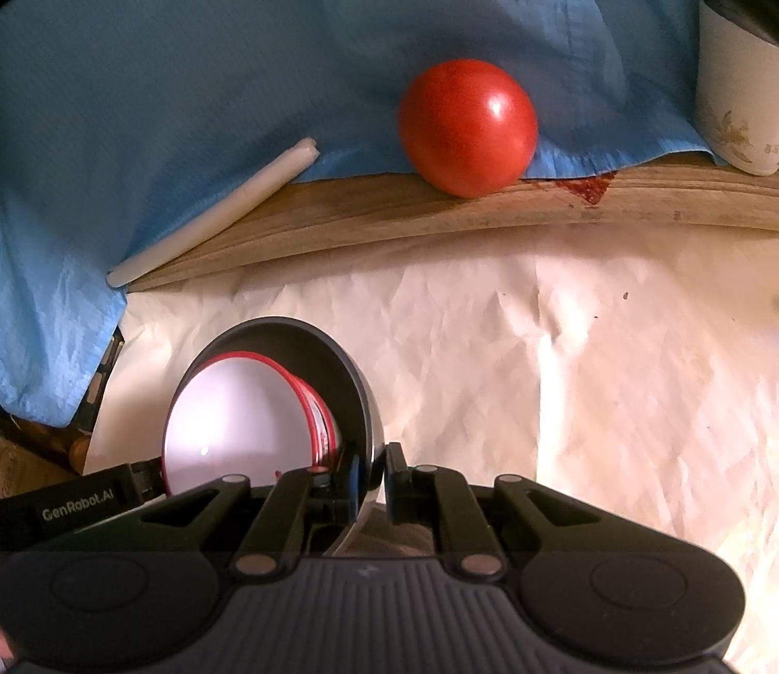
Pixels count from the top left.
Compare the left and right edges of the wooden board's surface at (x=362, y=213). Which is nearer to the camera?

The right edge.

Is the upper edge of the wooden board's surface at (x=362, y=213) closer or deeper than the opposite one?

Deeper.

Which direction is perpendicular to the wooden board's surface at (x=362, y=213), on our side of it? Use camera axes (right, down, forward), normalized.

x=-0.37, y=-0.32, z=-0.87

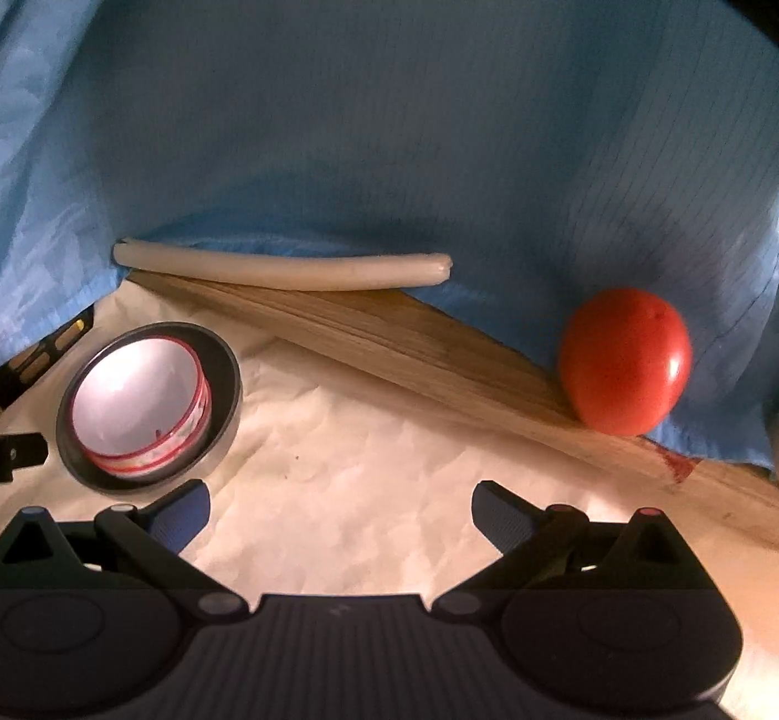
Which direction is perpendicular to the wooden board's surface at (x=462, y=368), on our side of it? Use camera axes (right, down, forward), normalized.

x=0.02, y=-0.60, z=-0.80

